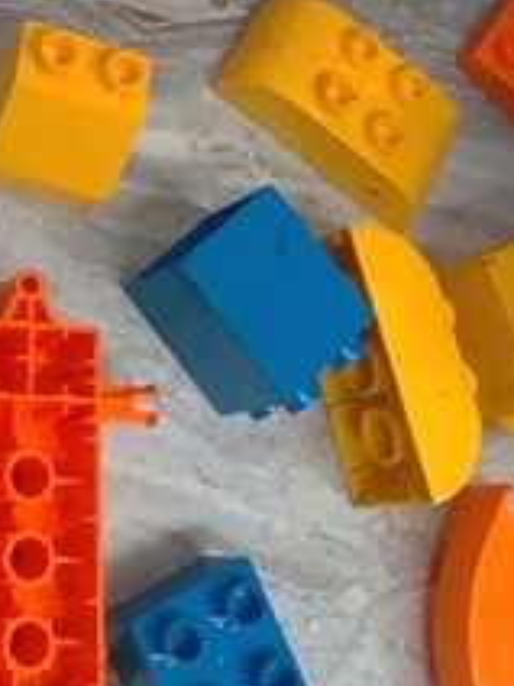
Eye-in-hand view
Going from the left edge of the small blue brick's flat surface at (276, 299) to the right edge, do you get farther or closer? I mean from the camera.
farther

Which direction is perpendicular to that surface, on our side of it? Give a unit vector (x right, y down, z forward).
x=0.47, y=-0.14, z=-0.87

